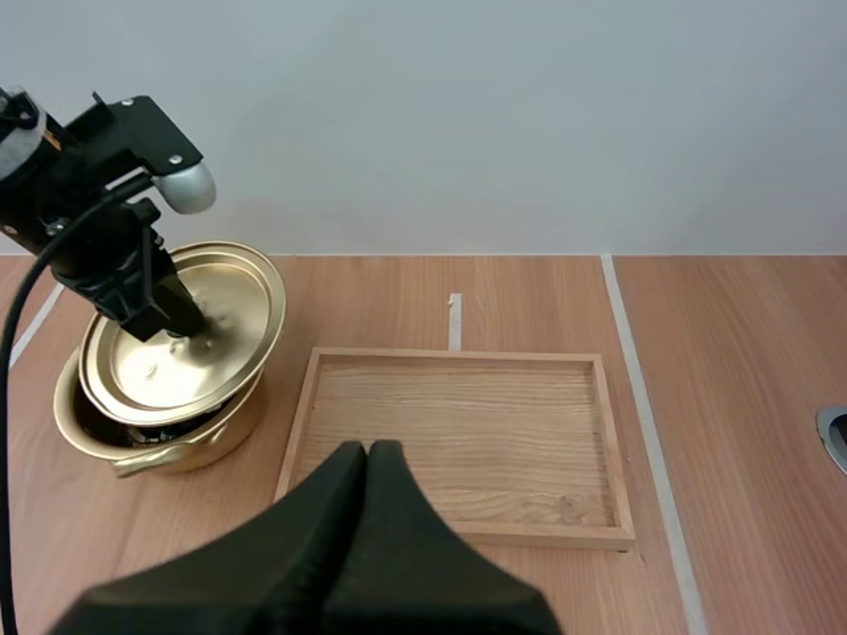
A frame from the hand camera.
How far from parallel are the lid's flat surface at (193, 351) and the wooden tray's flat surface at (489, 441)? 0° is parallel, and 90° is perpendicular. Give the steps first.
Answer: Normal (right, down, forward): x=-0.13, y=-0.55, z=-0.83
Other normal: x=-0.06, y=-0.64, z=-0.76
Result: 7 degrees
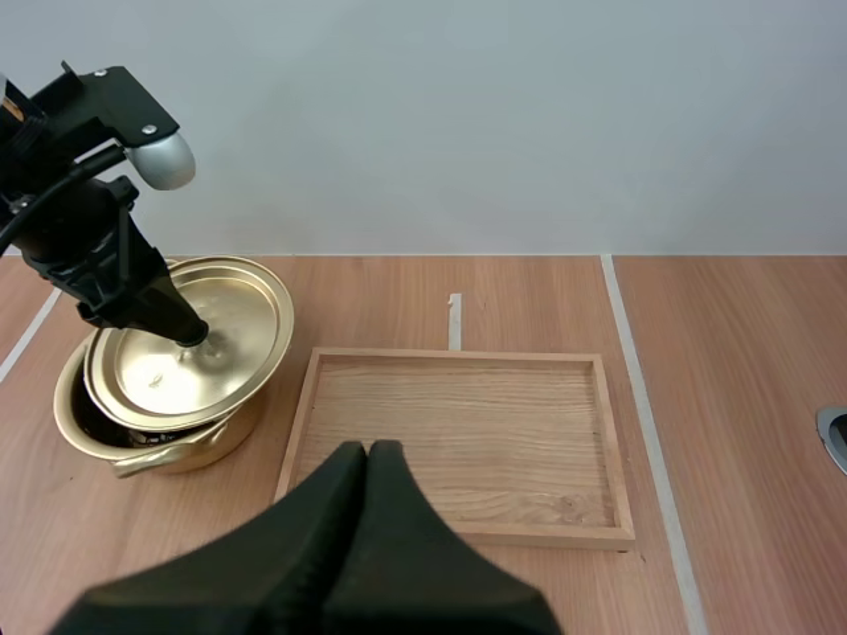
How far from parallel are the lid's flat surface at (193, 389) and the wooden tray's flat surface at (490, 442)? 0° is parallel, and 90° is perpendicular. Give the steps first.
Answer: Normal (right, down, forward): x=-0.05, y=-0.62, z=-0.78
Other normal: x=-0.06, y=-0.64, z=-0.76
Result: 2 degrees
